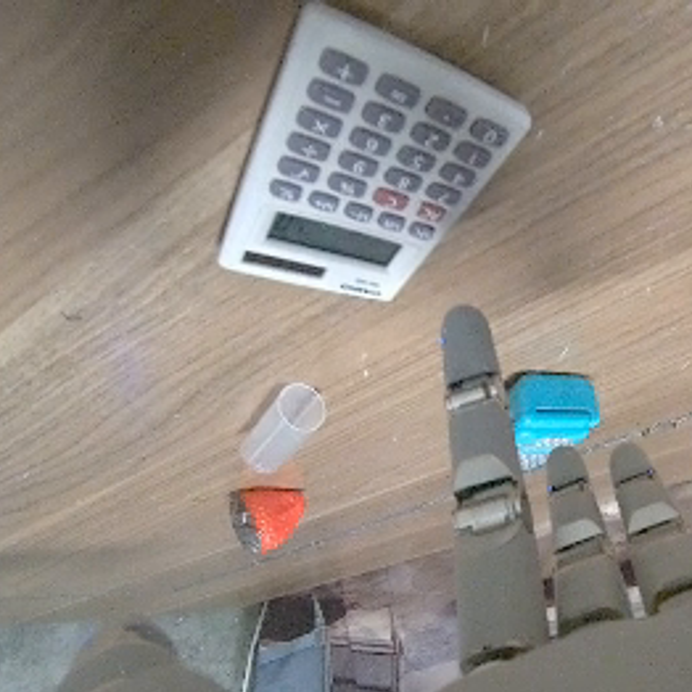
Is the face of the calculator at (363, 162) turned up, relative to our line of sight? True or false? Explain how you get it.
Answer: Normal (right, down, forward): [0.05, 0.90, -0.44]
Result: false
